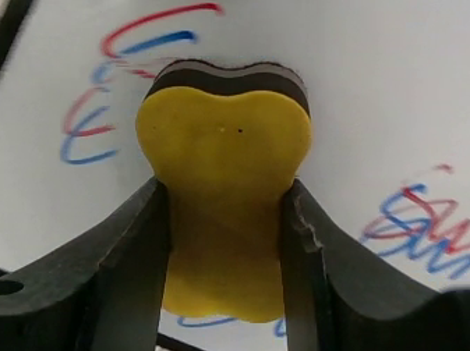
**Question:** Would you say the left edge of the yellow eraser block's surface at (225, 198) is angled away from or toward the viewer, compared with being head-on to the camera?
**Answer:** Away

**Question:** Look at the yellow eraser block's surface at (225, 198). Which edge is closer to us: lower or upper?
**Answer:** The upper edge

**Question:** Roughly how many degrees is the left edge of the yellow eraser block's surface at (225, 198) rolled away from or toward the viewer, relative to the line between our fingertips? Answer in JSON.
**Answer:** {"direction": "away", "degrees": 4}

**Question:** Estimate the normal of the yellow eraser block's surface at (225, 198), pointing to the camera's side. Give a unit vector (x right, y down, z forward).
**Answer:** [-0.10, 0.55, -0.83]

